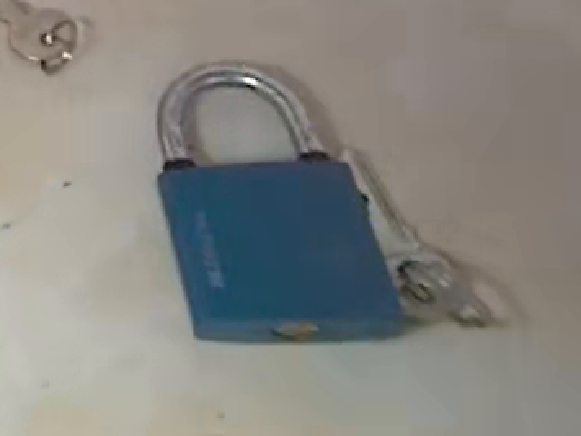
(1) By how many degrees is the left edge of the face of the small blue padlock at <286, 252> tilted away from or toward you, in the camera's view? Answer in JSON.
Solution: {"direction": "toward", "degrees": 4}
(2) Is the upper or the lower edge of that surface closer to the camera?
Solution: the lower edge
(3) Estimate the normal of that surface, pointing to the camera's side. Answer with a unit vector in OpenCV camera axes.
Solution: x=0.07, y=-0.39, z=-0.92
